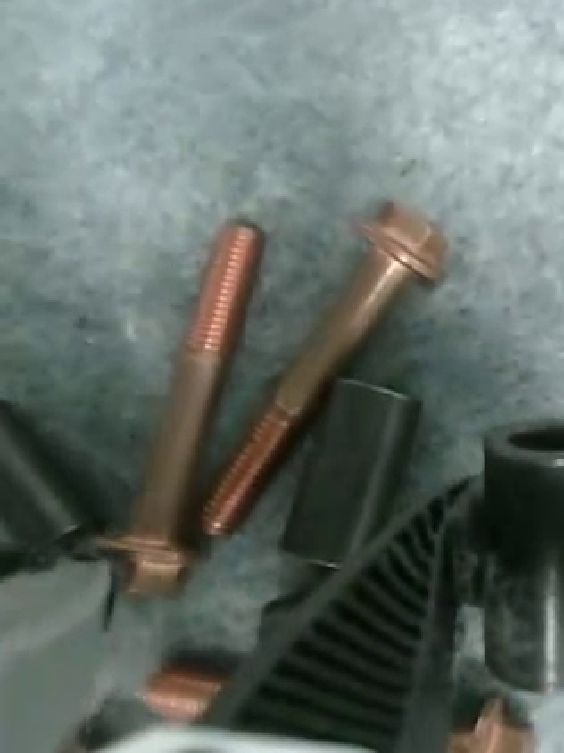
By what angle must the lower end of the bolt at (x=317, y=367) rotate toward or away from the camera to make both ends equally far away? Turn it 8° toward the camera.
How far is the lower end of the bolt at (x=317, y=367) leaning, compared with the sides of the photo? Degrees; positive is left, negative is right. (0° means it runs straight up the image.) 35
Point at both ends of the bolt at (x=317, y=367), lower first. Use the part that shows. (x=203, y=532) and (x=421, y=218)
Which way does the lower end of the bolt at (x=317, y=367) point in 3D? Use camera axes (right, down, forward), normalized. (-0.54, 0.83, 0.16)
